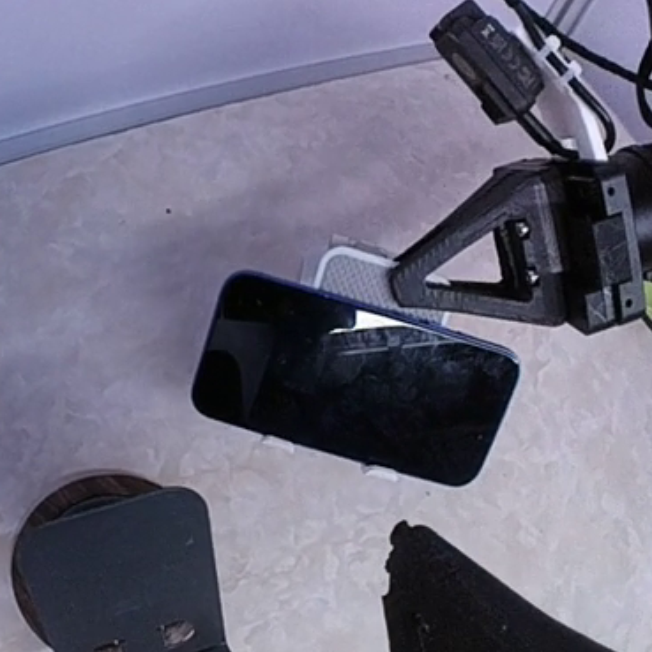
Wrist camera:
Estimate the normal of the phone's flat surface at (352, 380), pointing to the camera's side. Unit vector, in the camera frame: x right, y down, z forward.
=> [0.05, 0.19, -0.98]
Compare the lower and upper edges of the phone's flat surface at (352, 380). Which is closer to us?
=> the upper edge
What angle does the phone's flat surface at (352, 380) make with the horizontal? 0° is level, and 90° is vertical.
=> 41 degrees
